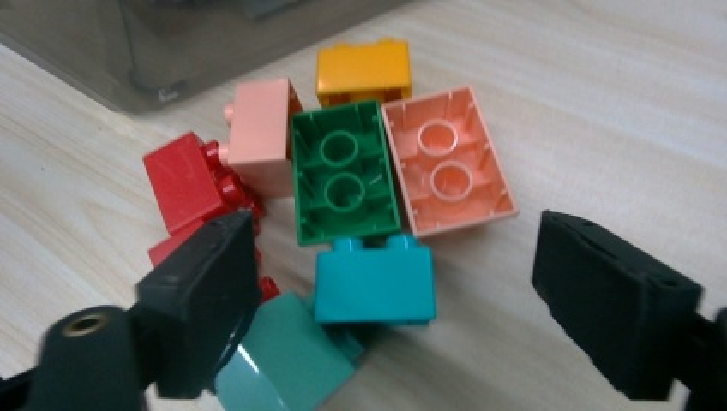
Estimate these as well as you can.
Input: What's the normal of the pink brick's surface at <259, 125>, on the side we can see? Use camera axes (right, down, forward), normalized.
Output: [-0.10, -0.33, -0.94]
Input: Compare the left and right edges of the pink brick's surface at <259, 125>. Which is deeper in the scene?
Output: the left edge
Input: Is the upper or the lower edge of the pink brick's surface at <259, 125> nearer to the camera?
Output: the lower edge
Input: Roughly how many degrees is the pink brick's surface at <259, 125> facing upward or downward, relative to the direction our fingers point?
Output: 37° upward
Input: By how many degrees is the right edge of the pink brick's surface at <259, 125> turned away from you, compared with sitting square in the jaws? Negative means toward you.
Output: -7
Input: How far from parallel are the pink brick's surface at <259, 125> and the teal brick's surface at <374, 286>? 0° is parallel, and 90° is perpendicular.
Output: 3°
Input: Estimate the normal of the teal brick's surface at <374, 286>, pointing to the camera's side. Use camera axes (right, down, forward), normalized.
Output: [-0.13, -0.37, -0.92]
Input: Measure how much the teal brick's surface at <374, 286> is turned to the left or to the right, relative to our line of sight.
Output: 6° to the left
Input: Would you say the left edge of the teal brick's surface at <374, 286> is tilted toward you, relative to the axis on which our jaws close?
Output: no
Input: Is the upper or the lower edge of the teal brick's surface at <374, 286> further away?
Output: the upper edge
